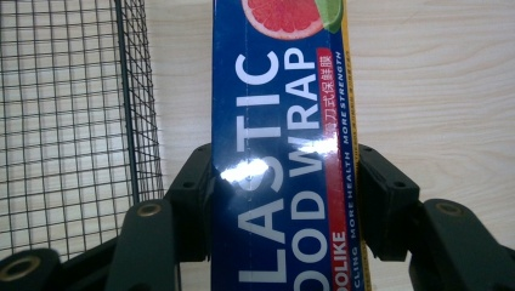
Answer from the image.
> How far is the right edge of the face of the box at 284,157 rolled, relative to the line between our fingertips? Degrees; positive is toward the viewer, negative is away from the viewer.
3
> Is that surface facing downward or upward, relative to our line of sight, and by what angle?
Upward by 8°.
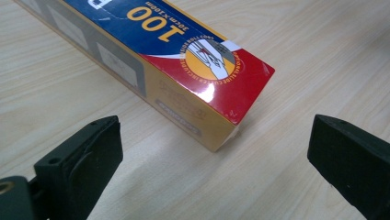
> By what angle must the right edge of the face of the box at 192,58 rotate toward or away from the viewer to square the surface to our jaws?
Turn it toward the viewer by 10°.
